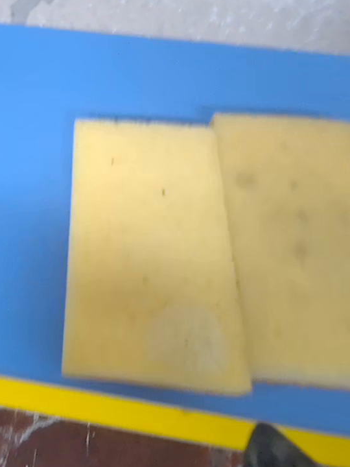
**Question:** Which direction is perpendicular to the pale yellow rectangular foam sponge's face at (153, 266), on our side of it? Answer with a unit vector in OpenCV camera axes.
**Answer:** x=0.28, y=-0.41, z=-0.87

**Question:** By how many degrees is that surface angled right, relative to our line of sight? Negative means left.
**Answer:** 15

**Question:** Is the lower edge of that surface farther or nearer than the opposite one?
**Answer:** Nearer

